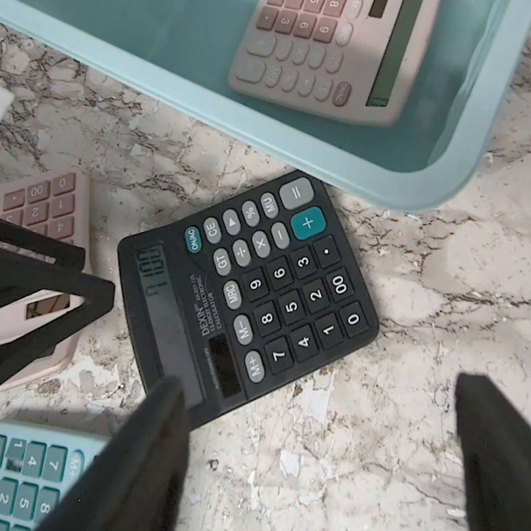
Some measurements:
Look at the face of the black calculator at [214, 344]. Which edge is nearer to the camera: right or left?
Right
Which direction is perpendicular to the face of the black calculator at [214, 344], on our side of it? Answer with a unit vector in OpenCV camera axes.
x=-0.16, y=-0.13, z=-0.98
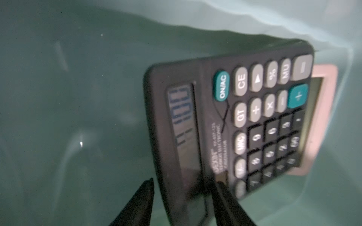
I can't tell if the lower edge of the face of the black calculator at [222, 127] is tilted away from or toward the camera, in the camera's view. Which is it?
Away
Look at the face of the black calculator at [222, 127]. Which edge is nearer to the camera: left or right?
Left
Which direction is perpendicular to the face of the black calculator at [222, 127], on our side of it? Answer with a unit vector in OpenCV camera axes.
x=0.38, y=0.12, z=-0.92
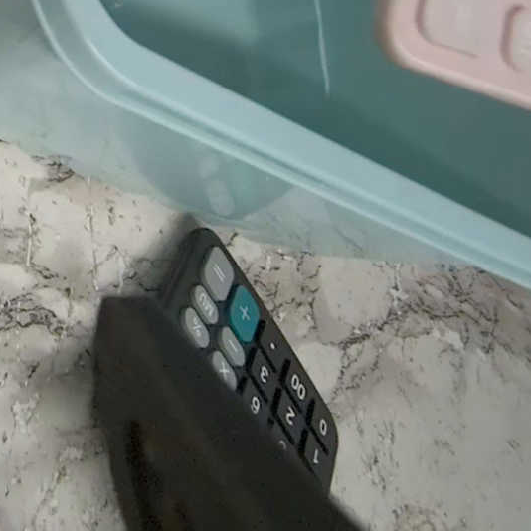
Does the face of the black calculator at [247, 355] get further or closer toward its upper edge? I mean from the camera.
Further
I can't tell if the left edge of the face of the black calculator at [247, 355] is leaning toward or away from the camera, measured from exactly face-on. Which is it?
Toward
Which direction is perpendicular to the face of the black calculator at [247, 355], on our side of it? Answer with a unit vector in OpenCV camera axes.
x=0.83, y=-0.16, z=-0.53
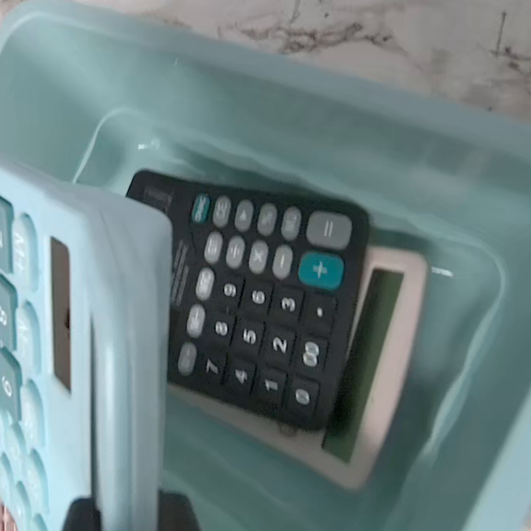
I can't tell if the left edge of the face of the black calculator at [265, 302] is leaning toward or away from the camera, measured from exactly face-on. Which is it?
Away
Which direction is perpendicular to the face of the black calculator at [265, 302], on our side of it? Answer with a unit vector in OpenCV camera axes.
x=-0.23, y=-0.13, z=-0.97
